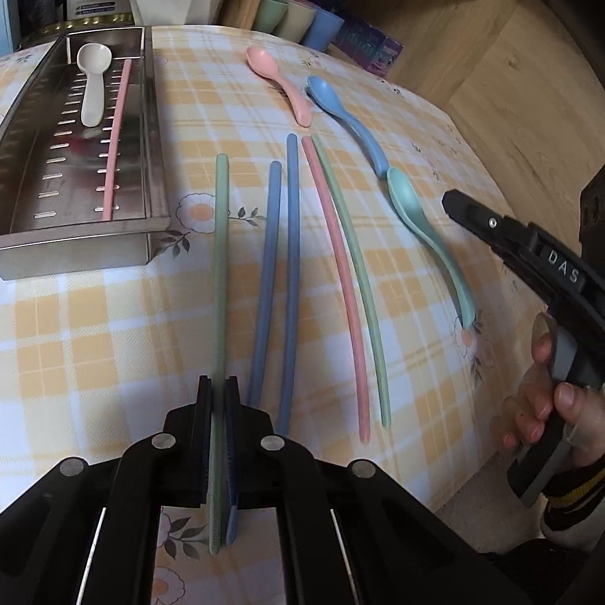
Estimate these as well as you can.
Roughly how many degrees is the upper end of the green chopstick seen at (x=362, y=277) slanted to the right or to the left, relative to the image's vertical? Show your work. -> Ends: upper (x=312, y=133); lower (x=387, y=427)
Result: 14 degrees left
